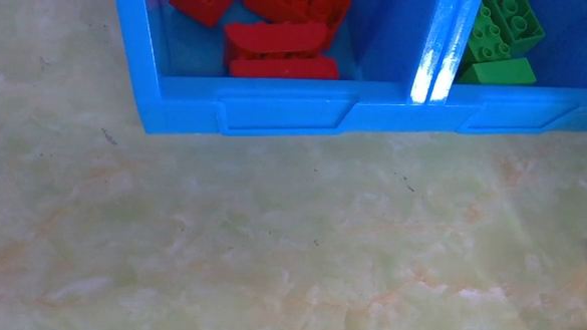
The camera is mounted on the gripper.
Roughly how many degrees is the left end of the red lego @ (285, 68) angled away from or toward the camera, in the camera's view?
Toward by 12 degrees.
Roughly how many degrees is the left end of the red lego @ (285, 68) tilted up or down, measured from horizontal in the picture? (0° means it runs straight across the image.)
Up by 1 degree.
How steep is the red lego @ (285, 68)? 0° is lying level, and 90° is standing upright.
1 degree.
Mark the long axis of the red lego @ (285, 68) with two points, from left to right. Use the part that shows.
(229, 68) and (339, 69)
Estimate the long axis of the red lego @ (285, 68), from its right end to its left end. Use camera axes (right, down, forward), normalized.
[-0.98, 0.05, -0.21]
